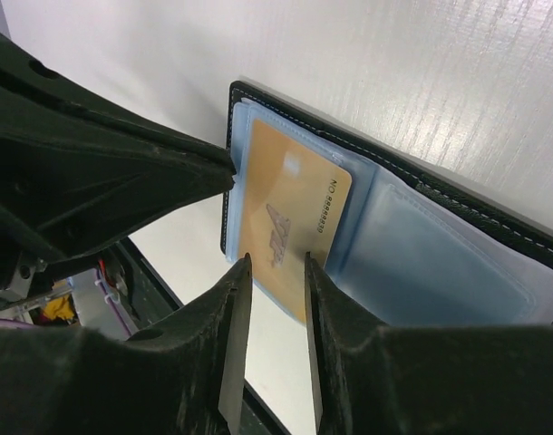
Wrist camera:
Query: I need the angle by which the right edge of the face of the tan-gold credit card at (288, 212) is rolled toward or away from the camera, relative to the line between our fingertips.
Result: Toward by 45 deg
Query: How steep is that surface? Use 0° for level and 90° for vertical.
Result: 1 deg
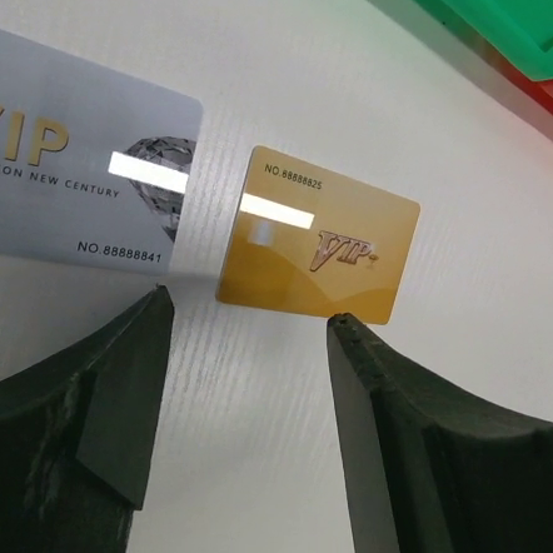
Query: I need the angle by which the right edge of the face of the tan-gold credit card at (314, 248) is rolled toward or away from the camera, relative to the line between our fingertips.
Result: Away by 33 deg
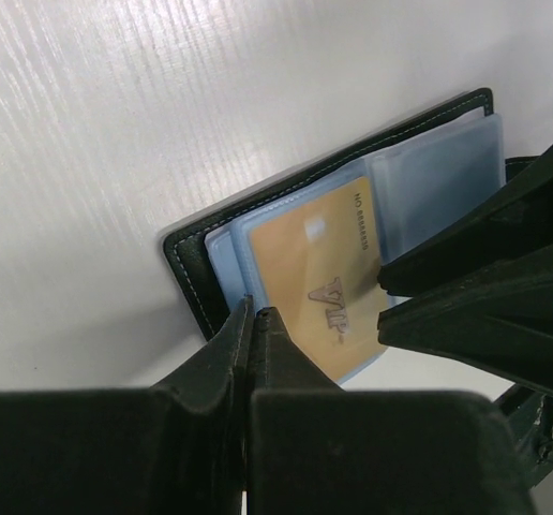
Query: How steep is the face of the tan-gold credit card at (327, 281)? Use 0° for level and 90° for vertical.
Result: 1 deg
